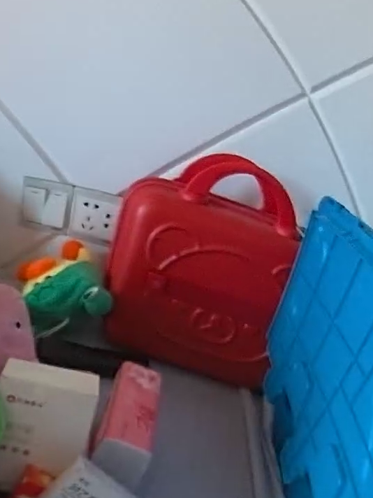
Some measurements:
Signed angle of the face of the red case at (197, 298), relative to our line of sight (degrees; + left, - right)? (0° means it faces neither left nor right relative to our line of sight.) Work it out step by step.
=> Normal (right, down, forward): [0.07, 0.30, -0.95]
Result: -5
